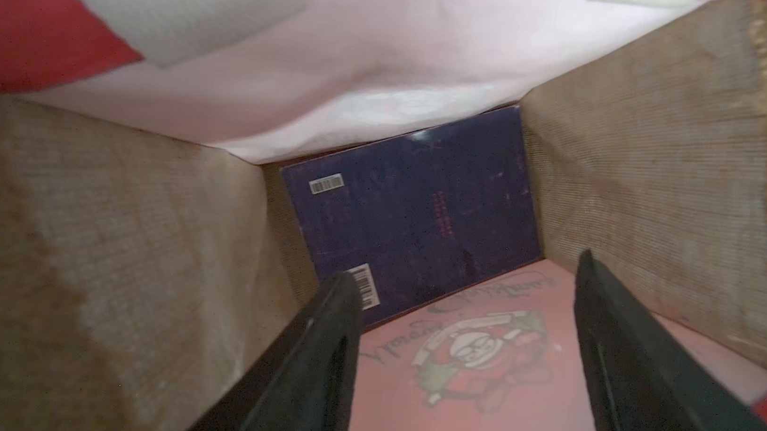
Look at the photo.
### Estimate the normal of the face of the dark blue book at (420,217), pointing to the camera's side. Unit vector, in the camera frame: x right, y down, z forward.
x=0.14, y=0.25, z=-0.96

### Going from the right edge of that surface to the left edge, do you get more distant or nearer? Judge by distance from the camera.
Nearer

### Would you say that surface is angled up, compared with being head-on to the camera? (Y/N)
N

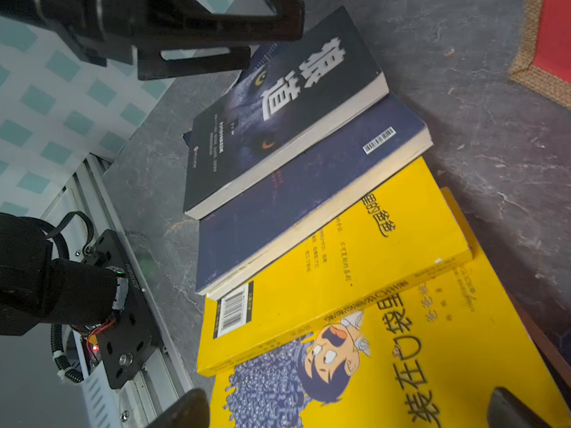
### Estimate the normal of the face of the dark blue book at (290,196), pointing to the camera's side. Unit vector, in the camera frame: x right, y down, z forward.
x=-0.60, y=-0.53, z=-0.60

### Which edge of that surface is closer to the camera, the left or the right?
The right edge

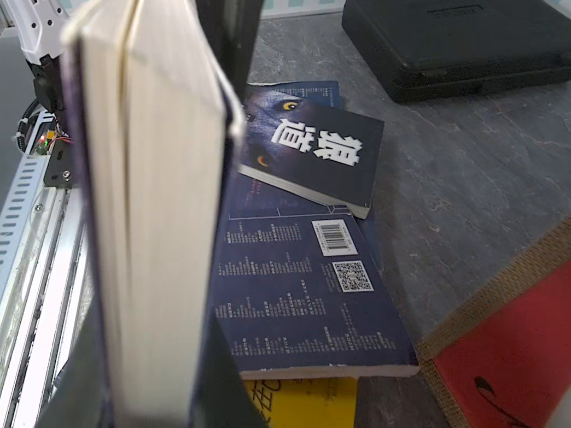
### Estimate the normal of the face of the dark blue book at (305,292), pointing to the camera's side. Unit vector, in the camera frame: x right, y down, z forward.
x=0.07, y=-0.63, z=-0.78

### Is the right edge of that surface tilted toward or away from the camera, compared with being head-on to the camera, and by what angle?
Away from the camera by 7°

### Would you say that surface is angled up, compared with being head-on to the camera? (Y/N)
Y

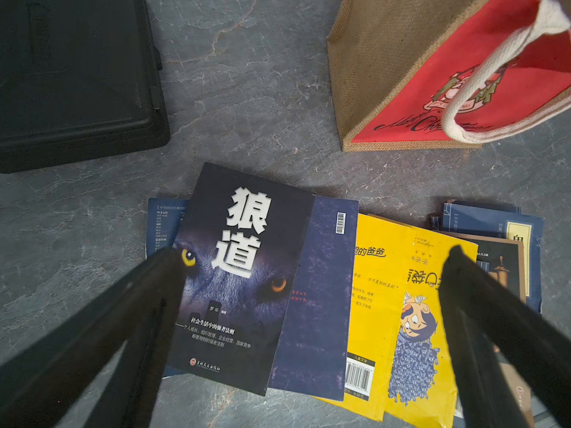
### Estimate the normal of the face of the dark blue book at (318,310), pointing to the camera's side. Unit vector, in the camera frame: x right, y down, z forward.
x=0.03, y=-0.19, z=-0.98

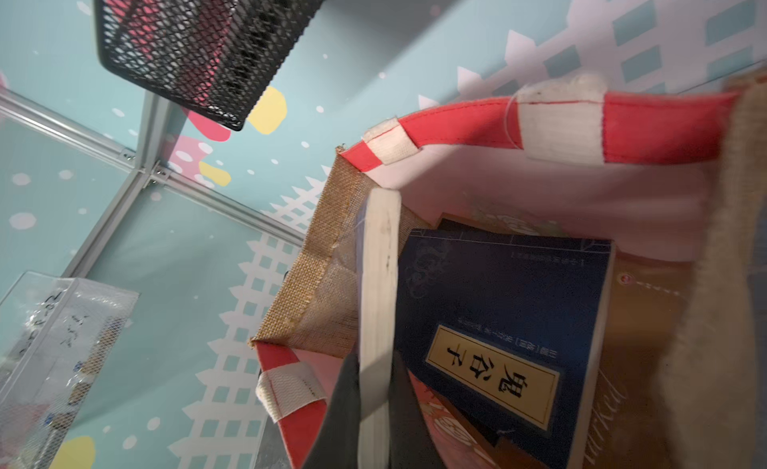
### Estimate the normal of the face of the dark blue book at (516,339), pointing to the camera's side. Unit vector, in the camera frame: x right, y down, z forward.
x=-0.67, y=-0.46, z=-0.58

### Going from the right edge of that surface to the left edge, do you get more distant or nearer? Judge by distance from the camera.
More distant

